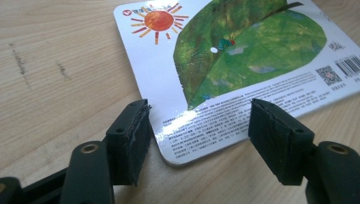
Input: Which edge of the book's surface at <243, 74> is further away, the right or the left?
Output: right
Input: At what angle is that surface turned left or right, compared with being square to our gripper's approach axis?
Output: right by 11 deg
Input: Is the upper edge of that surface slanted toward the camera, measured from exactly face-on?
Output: no
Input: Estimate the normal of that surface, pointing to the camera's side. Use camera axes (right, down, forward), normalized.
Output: (0.14, -0.38, -0.91)
